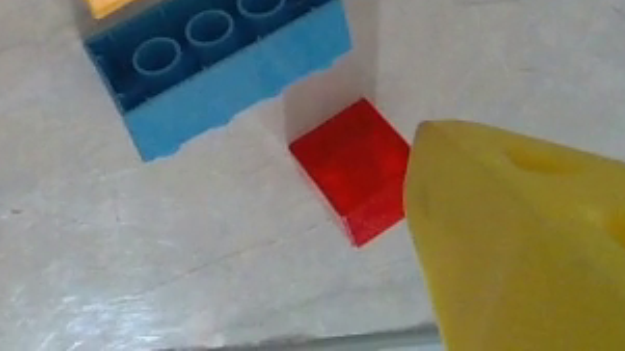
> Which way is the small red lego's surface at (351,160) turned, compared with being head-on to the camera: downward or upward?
Upward
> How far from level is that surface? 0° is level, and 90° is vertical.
89 deg
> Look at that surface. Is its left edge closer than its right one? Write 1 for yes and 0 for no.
0
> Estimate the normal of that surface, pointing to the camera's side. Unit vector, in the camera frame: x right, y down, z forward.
x=-0.23, y=-0.51, z=-0.83
